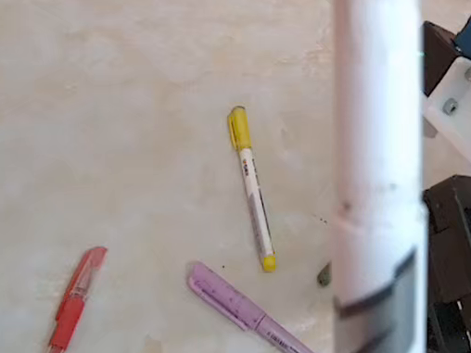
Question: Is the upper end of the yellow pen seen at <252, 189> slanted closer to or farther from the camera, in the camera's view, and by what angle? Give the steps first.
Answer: Ends: upper <234, 107>; lower <271, 271>
Axis, lower to upper (right, down, forward): [-0.17, -0.79, 0.59]
Result: farther by 35°

